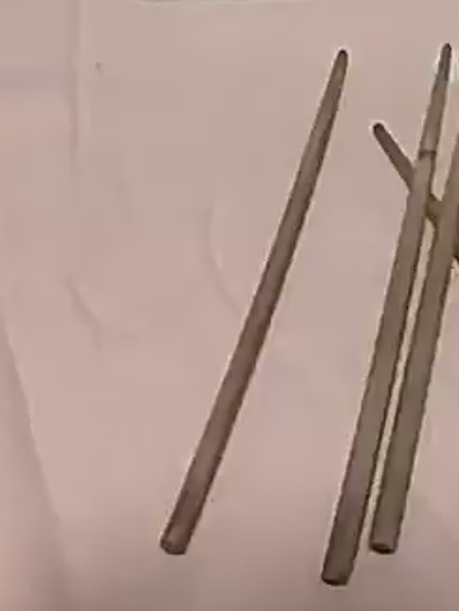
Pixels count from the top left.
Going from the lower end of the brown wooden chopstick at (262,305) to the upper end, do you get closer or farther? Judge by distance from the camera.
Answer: farther
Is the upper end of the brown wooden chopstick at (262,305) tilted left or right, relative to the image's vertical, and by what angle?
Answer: 19 degrees right
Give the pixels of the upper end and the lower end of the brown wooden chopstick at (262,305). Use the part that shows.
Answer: (349,52) and (173,555)
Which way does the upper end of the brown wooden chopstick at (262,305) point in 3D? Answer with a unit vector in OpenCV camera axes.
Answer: x=0.27, y=-0.71, z=0.66
